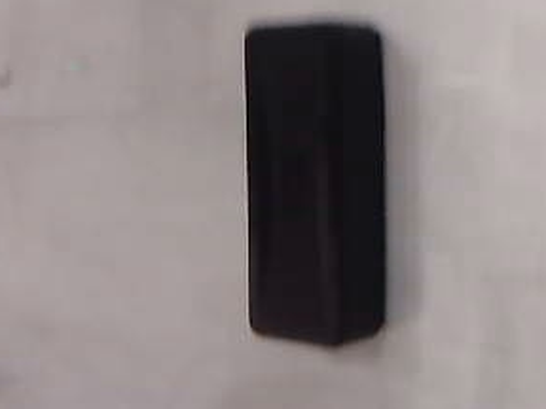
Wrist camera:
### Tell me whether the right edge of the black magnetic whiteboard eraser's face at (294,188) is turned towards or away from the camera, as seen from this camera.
towards

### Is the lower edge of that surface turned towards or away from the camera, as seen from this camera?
away

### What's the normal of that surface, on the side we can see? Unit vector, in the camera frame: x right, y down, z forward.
(-0.70, 0.16, -0.69)

